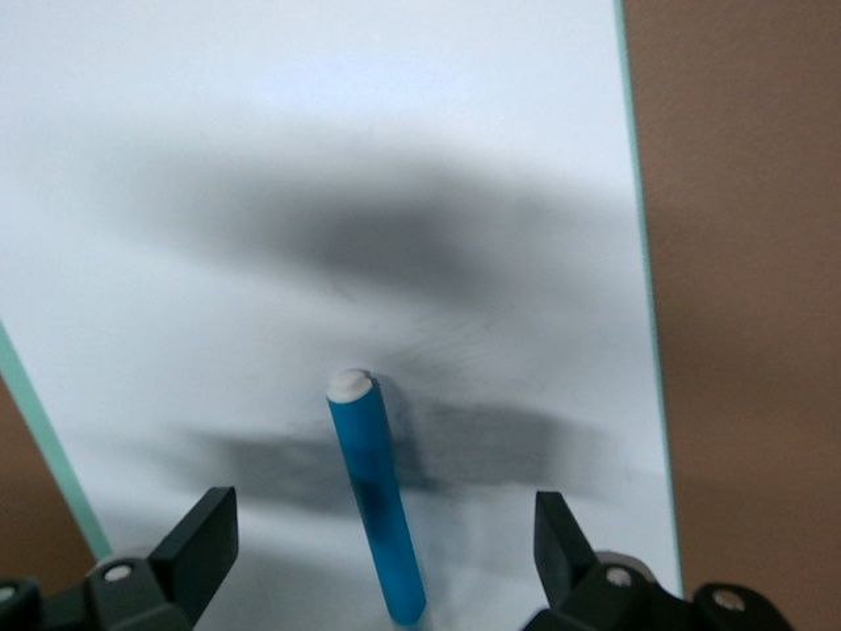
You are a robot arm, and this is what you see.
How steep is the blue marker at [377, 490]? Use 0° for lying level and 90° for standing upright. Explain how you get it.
Ends: lower [410, 627]; upper [348, 371]
Axis, upper to lower (right, down, forward): [0.17, 0.94, 0.29]
Up: [0.00, 0.28, -0.96]
Result: 1 deg

